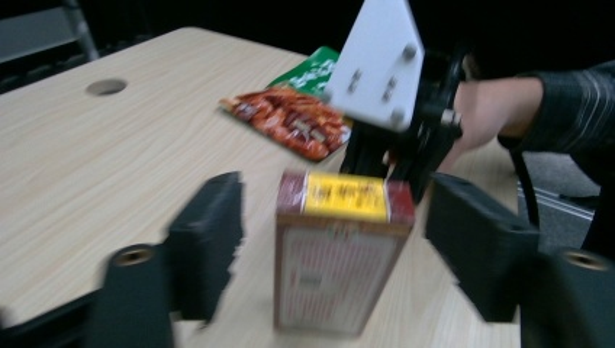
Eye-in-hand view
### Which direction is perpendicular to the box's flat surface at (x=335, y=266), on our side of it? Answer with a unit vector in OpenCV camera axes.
(-0.07, 0.65, -0.75)

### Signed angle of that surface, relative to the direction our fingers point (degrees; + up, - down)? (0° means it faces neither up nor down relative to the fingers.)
-23

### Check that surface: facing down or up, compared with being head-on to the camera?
down

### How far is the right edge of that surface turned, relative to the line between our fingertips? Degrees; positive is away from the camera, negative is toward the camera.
-4

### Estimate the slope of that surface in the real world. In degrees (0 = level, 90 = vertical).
88 degrees

